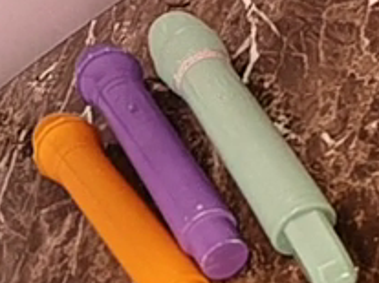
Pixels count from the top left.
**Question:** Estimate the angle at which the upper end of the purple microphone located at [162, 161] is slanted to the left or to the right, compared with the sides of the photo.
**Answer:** 32 deg to the left

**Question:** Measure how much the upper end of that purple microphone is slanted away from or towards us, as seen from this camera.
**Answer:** 53 deg away from us

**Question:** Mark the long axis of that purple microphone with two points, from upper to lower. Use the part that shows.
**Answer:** [90, 47] and [231, 276]

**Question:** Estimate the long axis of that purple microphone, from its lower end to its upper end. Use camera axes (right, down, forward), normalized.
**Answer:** [-0.37, -0.53, 0.76]

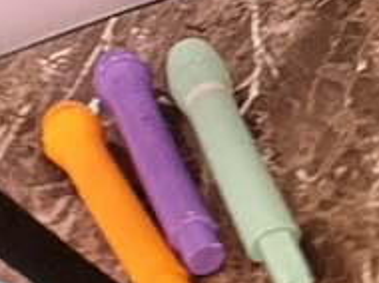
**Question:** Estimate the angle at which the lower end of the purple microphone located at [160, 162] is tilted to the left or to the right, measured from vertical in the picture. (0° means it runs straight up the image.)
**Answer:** 24 deg to the right

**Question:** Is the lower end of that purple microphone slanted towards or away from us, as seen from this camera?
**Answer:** towards us

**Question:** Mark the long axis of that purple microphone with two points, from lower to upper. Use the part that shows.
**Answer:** [212, 273] and [112, 50]

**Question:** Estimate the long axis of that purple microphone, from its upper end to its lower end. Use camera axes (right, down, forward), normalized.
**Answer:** [0.31, 0.59, -0.75]

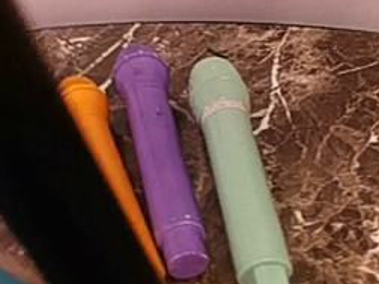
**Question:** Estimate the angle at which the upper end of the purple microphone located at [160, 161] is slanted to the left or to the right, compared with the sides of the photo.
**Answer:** 13 deg to the left

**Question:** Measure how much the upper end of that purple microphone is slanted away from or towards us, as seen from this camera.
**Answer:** 49 deg away from us

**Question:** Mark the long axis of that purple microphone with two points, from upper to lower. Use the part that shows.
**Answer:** [134, 44] and [188, 278]

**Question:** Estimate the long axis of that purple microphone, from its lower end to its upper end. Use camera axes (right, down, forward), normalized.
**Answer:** [-0.19, -0.65, 0.74]

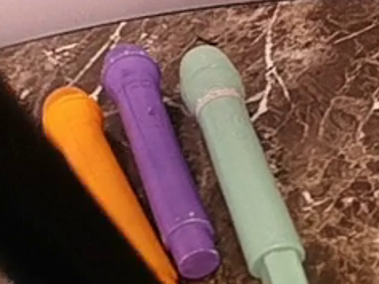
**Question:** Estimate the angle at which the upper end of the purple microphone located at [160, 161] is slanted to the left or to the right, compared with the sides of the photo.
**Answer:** 20 deg to the left

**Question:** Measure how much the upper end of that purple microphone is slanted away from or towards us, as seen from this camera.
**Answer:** 50 deg away from us

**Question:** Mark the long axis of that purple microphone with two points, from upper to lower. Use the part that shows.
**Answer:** [119, 45] and [203, 277]

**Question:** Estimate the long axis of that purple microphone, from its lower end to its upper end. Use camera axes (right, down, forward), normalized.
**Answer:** [-0.27, -0.62, 0.73]

